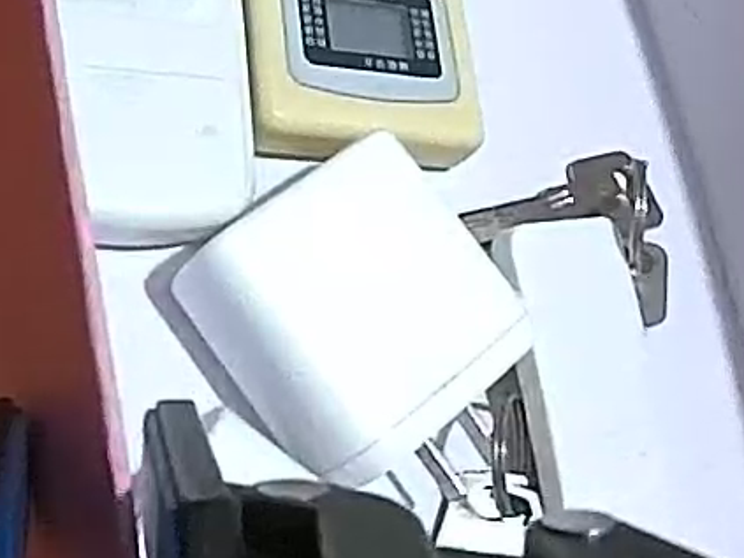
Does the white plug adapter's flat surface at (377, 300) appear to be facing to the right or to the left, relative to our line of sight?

Right

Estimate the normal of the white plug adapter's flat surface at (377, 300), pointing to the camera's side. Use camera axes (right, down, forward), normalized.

(0.38, -0.31, -0.87)

